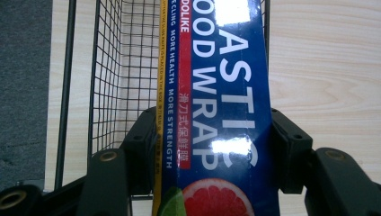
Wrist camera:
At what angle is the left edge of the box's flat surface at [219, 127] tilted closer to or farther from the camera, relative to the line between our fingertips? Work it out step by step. Normal (right, down, forward): [0.18, -0.22, -0.96]
Line between the fingertips: [1.00, 0.00, 0.00]
Result: closer to the camera by 10 deg
